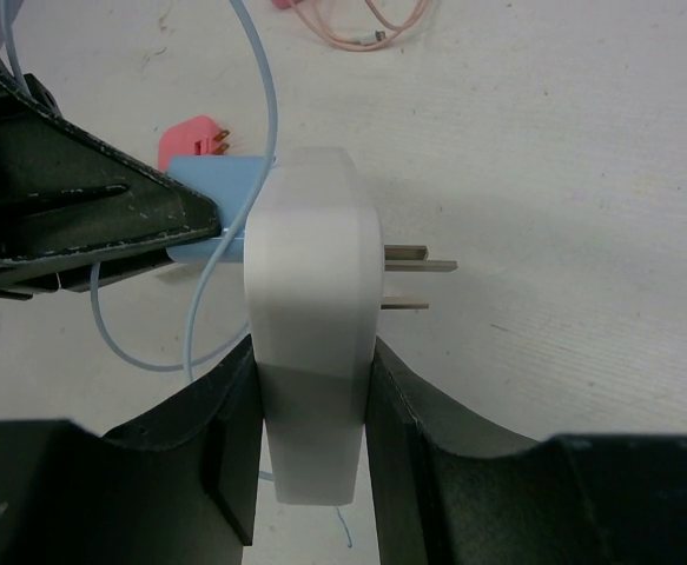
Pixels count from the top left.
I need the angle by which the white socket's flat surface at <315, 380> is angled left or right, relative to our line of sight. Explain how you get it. Normal (right, down, forward): (0.04, 0.60, -0.80)
Result: 0°.
